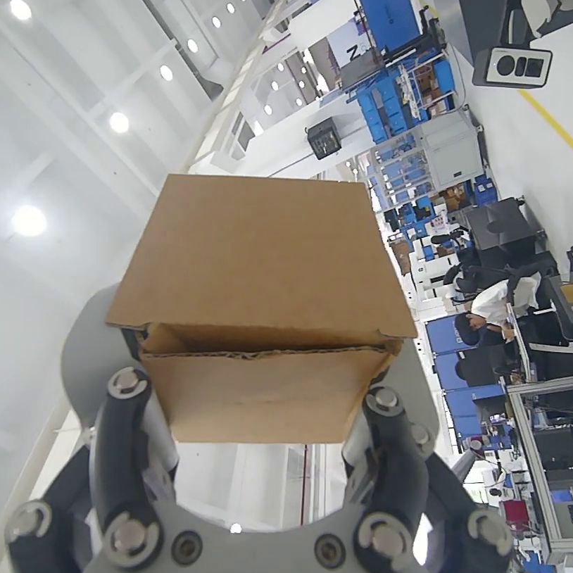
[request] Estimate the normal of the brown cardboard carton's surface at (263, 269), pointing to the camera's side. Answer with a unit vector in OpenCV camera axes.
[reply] [0.08, -0.67, -0.74]
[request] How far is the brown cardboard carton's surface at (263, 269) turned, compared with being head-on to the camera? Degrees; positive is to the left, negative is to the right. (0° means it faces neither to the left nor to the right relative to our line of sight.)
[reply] -2
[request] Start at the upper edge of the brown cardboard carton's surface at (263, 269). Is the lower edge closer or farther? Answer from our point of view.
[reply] Closer.
